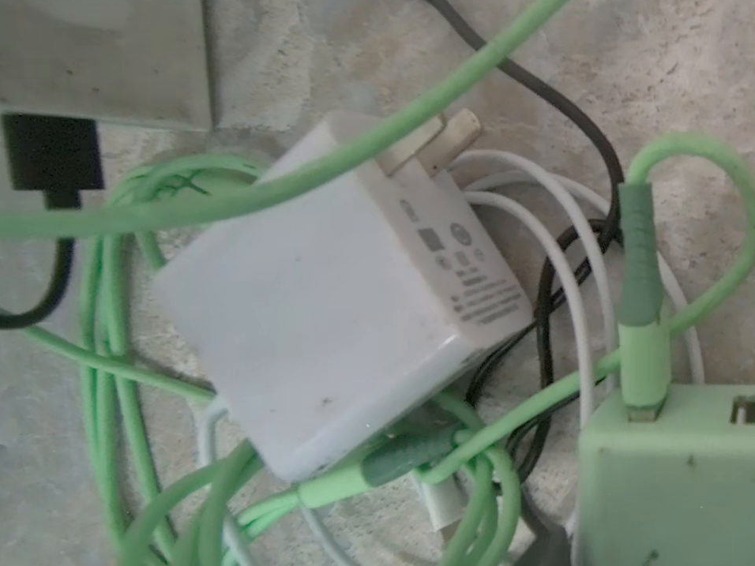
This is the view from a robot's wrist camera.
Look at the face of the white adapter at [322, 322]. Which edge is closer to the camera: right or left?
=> Right
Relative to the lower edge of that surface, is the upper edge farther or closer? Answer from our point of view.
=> Closer
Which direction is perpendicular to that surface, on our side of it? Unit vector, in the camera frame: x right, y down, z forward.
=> (-0.62, 0.09, -0.78)
